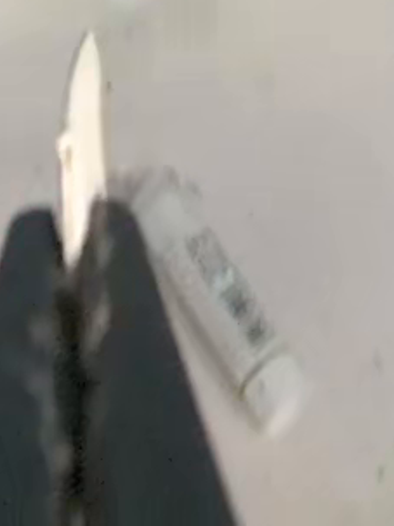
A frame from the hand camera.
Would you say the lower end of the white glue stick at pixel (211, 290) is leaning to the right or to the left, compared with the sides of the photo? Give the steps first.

Ends: lower (292, 419); upper (136, 172)
Result: To the right

